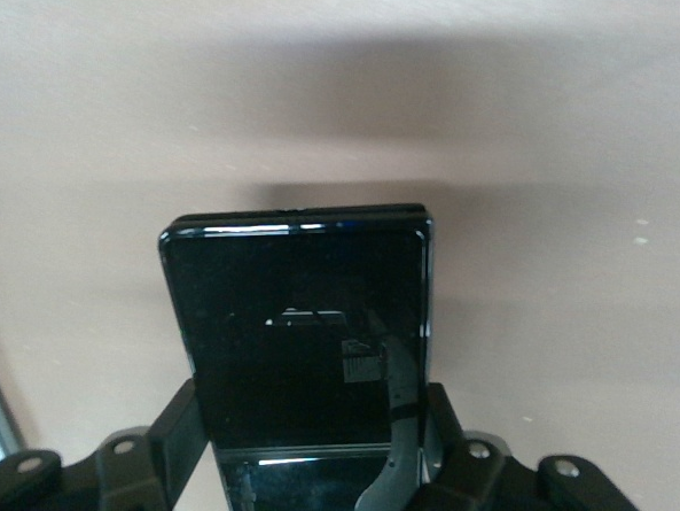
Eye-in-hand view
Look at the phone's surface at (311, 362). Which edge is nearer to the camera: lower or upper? upper
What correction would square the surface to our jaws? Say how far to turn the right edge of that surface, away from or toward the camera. turn it away from the camera by 2°
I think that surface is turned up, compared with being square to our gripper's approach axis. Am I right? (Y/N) N
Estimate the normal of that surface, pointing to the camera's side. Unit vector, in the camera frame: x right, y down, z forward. (-0.04, 0.43, -0.90)
